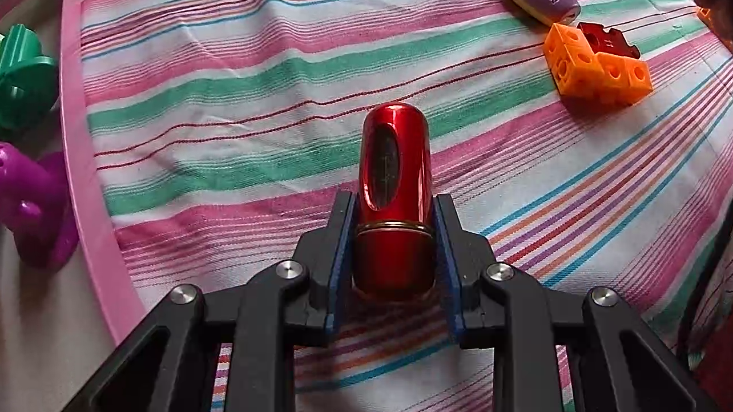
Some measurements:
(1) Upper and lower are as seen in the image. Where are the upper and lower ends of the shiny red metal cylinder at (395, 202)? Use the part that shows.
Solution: (393, 103) and (397, 301)
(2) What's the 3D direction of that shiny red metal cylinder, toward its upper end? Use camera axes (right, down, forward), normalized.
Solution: x=0.02, y=-0.92, z=0.38
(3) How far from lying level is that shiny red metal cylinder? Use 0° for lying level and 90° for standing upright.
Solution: 2 deg.
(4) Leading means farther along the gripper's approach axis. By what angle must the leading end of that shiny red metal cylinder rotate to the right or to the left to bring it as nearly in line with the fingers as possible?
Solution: Turn it right by 1 deg.
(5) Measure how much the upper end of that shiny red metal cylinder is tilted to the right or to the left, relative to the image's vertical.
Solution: Left by 1 deg.
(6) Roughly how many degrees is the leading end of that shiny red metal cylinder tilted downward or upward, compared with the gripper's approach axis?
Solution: Up by 37 deg.
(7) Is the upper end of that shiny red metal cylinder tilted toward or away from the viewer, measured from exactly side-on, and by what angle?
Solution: Away by 25 deg.
